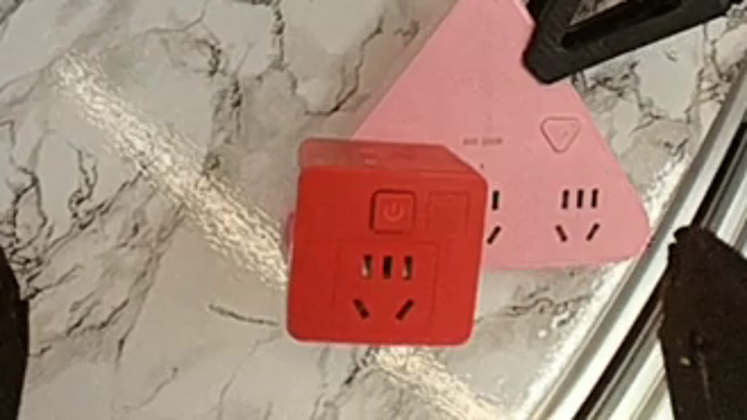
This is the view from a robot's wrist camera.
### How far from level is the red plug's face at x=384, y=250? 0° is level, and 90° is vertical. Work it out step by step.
Normal (right, down, forward): [0.06, 0.23, -0.97]
Up: [0.11, -0.19, -0.98]
Result: 24 degrees

